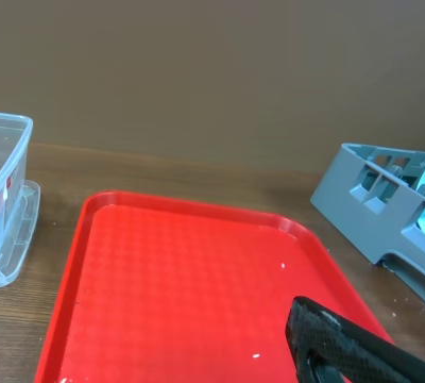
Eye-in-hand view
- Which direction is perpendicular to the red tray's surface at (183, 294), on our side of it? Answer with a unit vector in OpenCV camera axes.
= x=0.26, y=-0.86, z=-0.44
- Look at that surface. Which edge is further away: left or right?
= Right
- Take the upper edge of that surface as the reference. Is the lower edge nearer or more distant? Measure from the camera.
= Nearer
